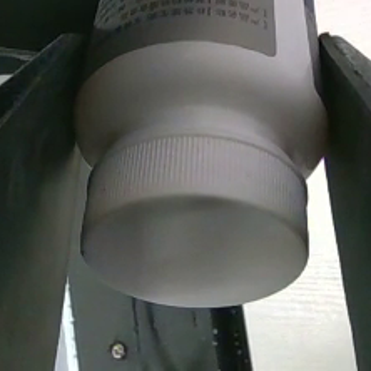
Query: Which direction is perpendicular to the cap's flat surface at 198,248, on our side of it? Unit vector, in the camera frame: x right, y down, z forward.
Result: (-0.03, 0.81, -0.59)
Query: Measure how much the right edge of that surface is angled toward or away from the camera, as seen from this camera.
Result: Toward by 1 deg.
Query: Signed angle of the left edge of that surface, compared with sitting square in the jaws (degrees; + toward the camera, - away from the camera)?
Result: 0
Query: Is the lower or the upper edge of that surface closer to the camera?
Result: Upper.
